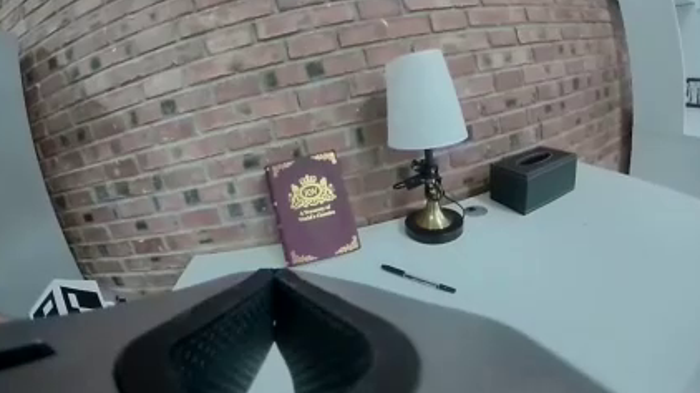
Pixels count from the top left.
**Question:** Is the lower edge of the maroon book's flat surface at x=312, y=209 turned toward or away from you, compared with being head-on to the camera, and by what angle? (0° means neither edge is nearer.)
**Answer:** toward by 2°

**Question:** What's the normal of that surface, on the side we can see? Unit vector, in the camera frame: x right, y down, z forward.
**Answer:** [0.23, -0.09, -0.97]

